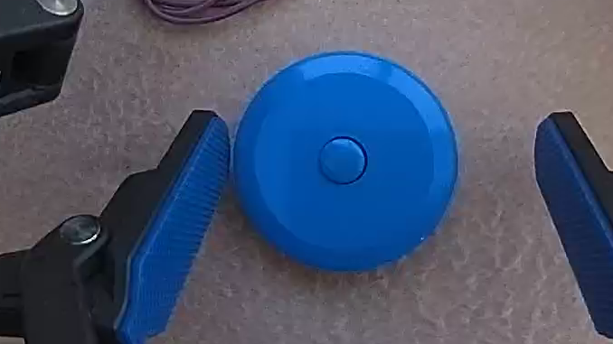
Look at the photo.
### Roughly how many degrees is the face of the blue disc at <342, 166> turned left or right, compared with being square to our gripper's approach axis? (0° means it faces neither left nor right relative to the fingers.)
left by 1°

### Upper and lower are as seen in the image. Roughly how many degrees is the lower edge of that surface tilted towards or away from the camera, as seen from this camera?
away from the camera by 1°

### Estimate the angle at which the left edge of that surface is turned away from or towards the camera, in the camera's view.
away from the camera by 5°

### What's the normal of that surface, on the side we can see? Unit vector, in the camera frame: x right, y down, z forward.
(-0.14, 0.03, -0.99)

